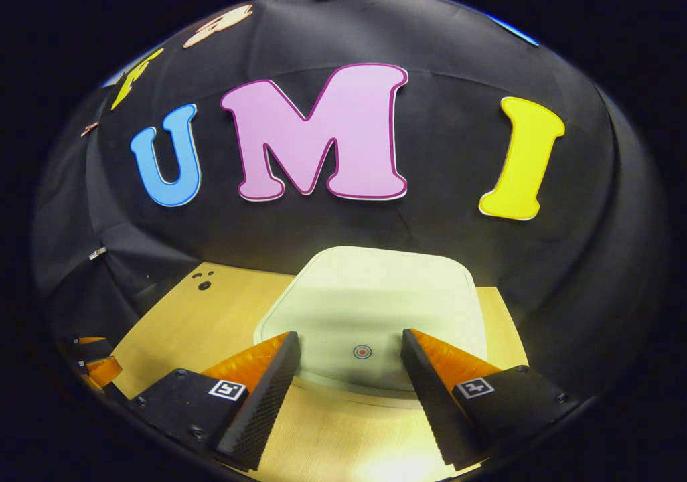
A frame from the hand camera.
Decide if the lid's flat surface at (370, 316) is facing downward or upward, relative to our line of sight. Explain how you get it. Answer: Normal (right, down, forward): x=-0.07, y=-0.88, z=-0.47
Result: Upward
